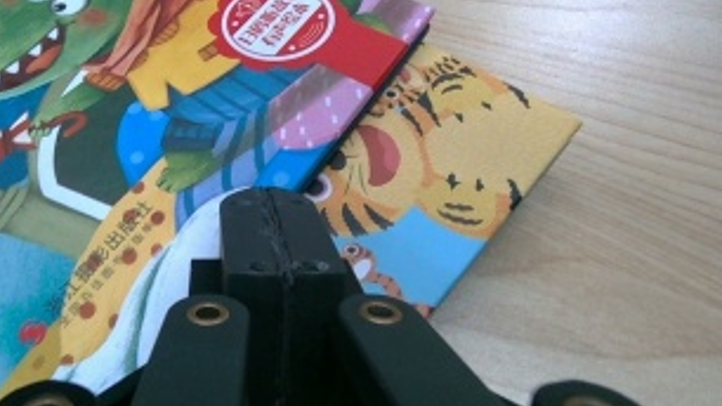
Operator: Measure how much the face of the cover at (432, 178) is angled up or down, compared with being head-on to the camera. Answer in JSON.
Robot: {"direction": "up", "degrees": 33}
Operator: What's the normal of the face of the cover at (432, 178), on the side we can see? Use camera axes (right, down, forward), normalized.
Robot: x=0.11, y=-0.49, z=-0.86
